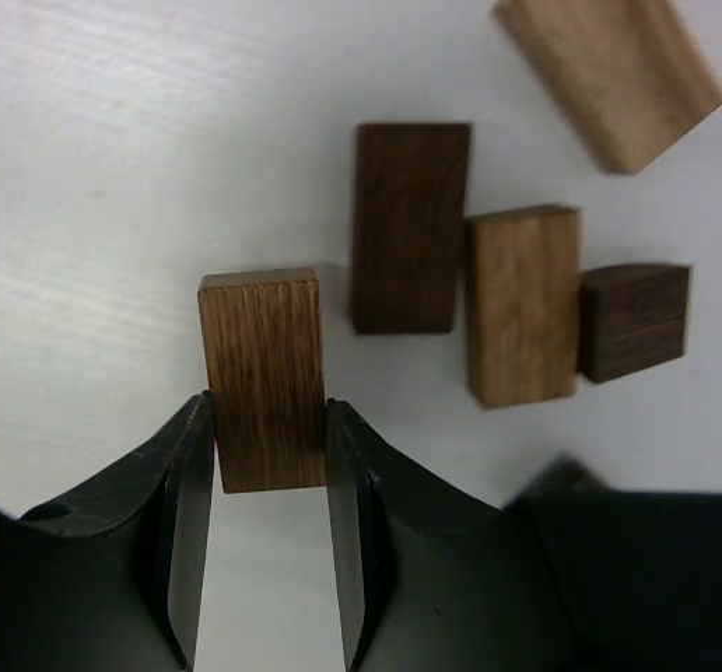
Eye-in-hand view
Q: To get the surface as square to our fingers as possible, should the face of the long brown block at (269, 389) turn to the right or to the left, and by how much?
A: turn it 4° to the right
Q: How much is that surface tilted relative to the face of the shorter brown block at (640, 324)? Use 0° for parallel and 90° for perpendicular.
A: 17°
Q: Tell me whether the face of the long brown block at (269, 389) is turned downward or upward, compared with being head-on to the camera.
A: downward
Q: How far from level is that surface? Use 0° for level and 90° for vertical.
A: 6°
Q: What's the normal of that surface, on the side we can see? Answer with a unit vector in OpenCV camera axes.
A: (0.08, 0.31, -0.95)
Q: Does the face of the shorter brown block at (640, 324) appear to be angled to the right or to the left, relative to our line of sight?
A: to the right
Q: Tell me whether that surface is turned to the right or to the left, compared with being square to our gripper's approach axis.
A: to the right
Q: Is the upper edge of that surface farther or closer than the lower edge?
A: closer
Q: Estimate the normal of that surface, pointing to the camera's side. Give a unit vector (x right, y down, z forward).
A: (0.37, 0.27, -0.89)
